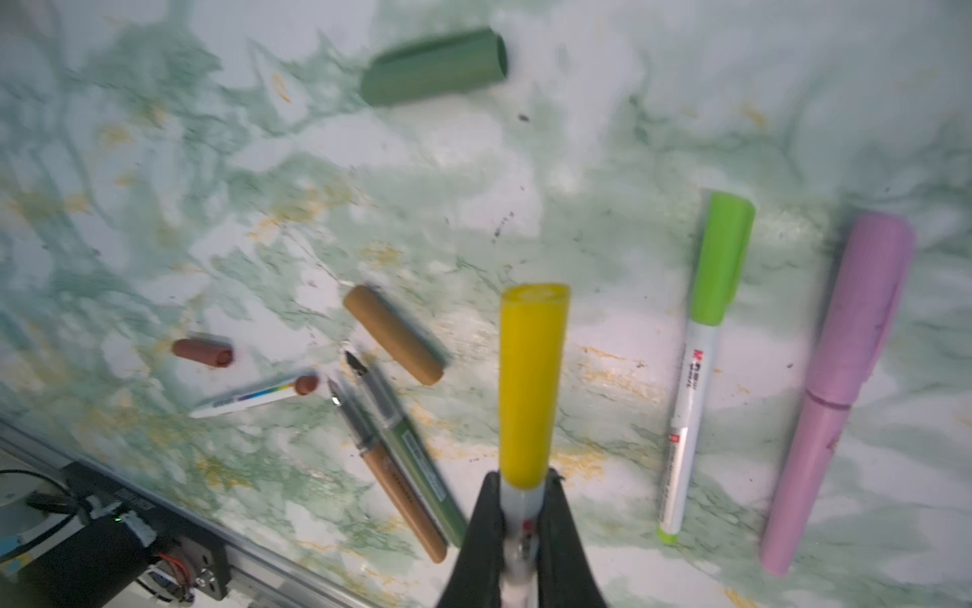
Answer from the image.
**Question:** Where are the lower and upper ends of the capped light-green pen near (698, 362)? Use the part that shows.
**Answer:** (663, 542) and (731, 191)

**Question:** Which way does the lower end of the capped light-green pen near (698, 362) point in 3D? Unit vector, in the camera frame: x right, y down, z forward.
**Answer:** x=0.01, y=0.94, z=0.33

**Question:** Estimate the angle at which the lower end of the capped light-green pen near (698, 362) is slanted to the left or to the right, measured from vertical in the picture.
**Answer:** to the left by 11°

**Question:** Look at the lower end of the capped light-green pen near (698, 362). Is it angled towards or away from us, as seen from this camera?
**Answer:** away from us

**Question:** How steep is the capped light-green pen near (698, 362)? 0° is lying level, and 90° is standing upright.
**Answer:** 1°

